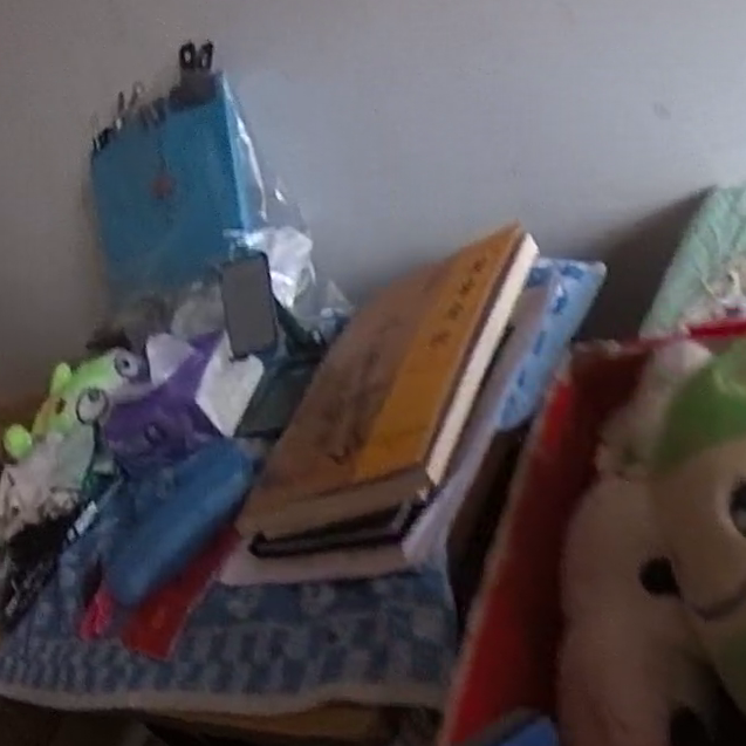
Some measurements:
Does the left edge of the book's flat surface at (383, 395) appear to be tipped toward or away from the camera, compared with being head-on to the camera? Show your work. Normal (right, down, forward): [-0.61, -0.70, -0.37]
Result: away
